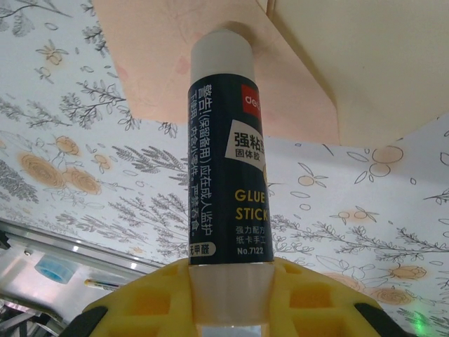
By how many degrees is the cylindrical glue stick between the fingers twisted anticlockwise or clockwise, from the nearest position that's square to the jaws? anticlockwise by 3 deg
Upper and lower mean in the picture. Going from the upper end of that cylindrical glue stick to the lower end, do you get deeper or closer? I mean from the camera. closer
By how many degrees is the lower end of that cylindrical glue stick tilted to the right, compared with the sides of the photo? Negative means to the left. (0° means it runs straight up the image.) 3
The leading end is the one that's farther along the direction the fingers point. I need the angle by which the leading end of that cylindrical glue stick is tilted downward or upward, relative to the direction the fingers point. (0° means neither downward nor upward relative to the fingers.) upward by 51 deg
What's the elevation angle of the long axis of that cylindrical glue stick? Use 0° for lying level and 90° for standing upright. 53 deg
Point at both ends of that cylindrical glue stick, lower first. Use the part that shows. (235, 325) and (218, 30)
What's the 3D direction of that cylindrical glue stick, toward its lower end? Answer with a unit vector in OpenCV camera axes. [0.05, 0.97, -0.24]
